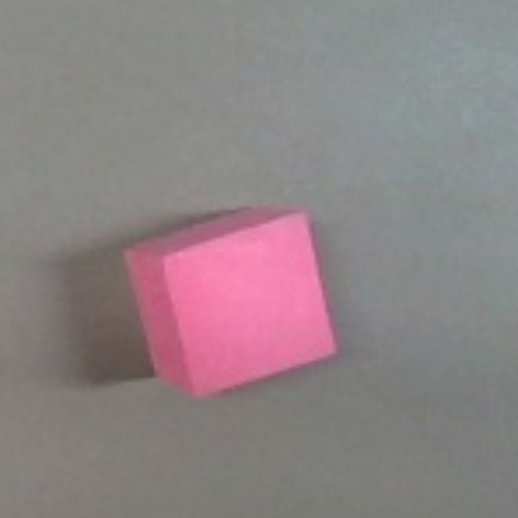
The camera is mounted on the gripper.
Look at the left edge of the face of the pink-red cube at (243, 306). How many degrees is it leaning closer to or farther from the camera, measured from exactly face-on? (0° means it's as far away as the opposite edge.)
Closer to the camera by 18°
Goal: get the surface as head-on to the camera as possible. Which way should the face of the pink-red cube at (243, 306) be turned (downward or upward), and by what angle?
Turn it upward by 5°
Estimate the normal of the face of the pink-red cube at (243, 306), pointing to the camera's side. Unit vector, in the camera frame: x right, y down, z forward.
(0.32, 0.05, -0.94)
